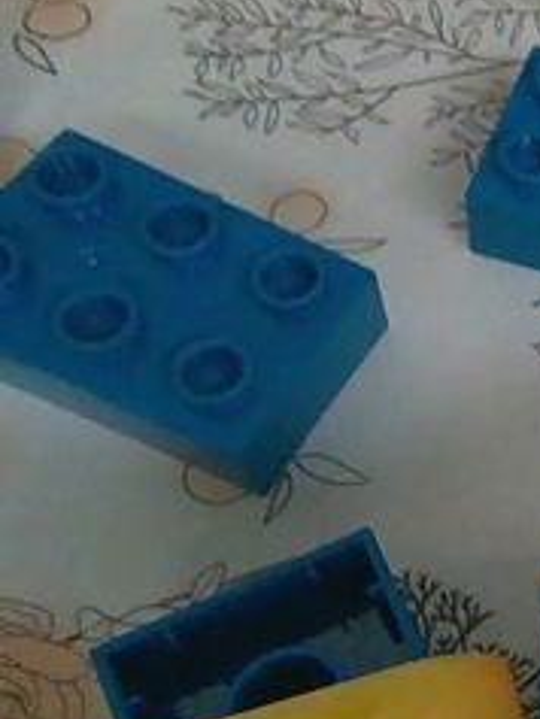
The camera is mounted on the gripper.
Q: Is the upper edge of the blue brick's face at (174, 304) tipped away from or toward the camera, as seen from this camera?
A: Away from the camera.
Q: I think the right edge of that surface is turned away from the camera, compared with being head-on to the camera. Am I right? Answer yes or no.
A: No.
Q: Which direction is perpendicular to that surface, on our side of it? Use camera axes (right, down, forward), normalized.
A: x=-0.17, y=-0.36, z=-0.92
